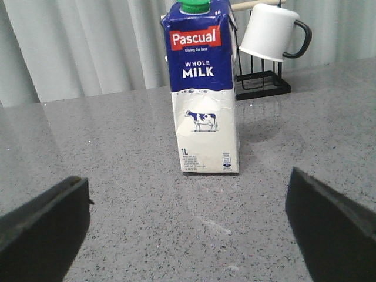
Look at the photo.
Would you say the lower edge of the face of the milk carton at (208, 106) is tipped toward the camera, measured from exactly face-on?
No.
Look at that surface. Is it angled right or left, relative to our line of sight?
Left.
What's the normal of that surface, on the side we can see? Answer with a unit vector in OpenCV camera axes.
[-0.25, 0.42, -0.87]
